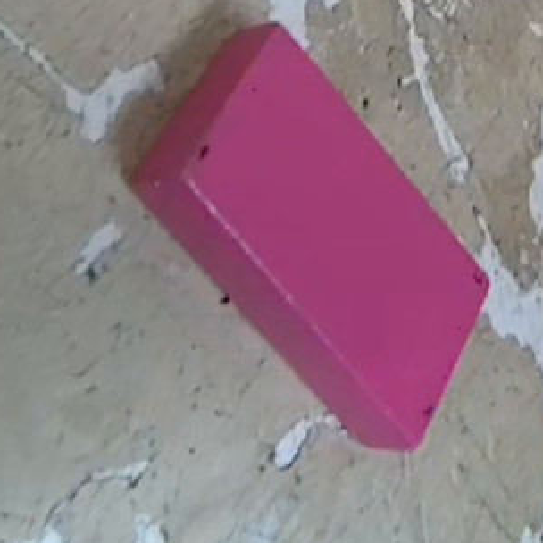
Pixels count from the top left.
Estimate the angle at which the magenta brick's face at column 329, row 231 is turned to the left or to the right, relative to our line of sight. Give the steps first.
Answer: Normal (right, down, forward): [0.57, 0.01, -0.82]
Result: to the right by 37 degrees
